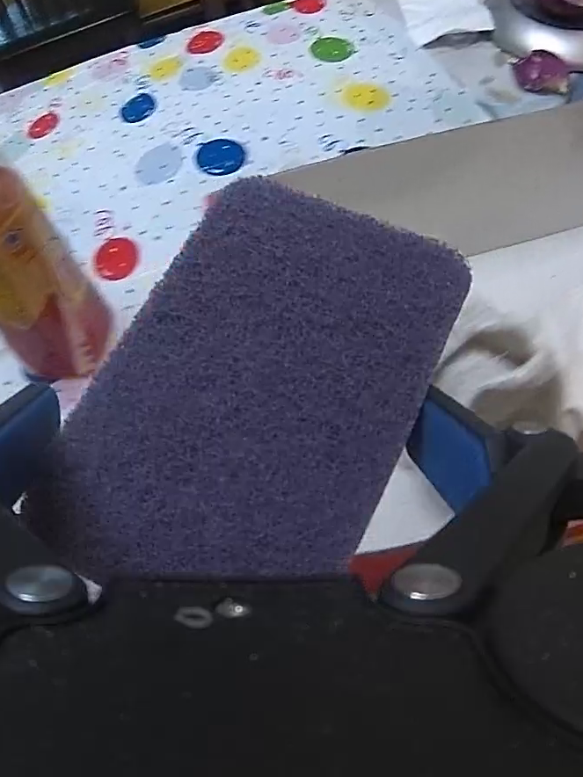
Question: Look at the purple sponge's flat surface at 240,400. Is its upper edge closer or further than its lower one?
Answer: Further

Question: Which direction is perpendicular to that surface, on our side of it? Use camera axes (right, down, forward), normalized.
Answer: (0.05, -0.34, -0.94)

